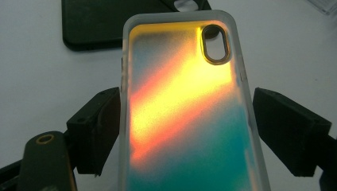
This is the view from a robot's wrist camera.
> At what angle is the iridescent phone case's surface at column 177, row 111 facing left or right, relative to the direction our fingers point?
Left by 2°.
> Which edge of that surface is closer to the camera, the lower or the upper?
Lower.
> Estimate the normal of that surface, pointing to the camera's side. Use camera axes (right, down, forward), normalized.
x=-0.02, y=-0.28, z=-0.96
